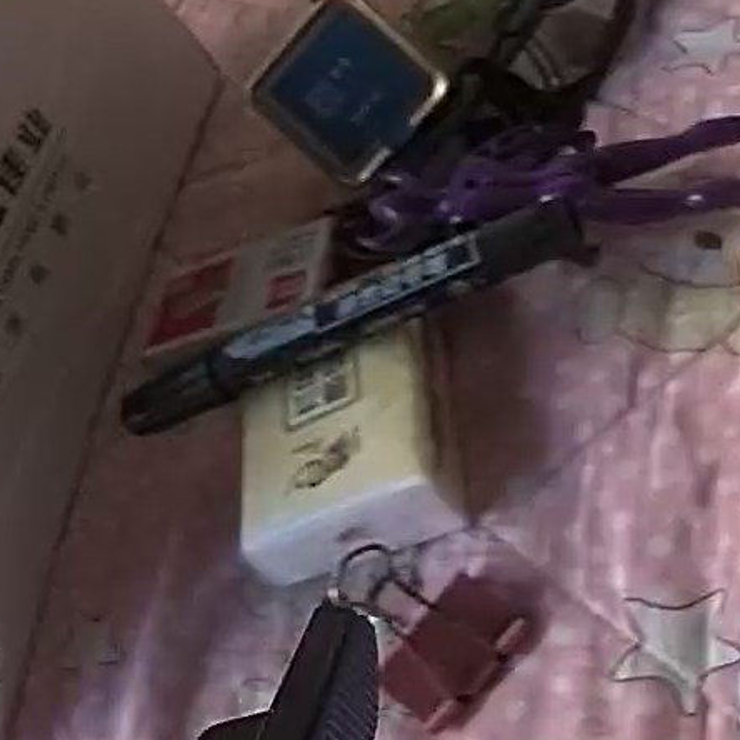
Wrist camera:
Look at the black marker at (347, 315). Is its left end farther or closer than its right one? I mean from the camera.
farther
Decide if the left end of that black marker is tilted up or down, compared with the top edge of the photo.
down
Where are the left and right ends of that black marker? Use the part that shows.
(121, 421) and (576, 215)
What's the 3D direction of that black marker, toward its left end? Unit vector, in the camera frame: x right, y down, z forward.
(-0.83, 0.35, 0.44)
